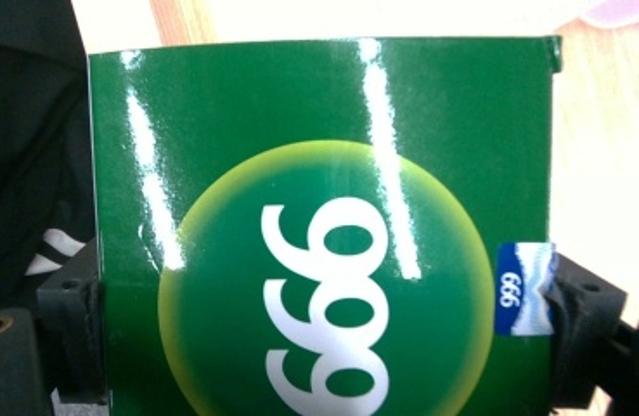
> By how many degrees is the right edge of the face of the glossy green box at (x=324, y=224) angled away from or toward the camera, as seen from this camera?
away by 6°
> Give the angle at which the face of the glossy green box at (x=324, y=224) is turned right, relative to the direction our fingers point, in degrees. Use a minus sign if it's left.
-3
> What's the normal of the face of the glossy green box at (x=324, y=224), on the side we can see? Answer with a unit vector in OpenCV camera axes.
(0.09, 0.09, -0.99)
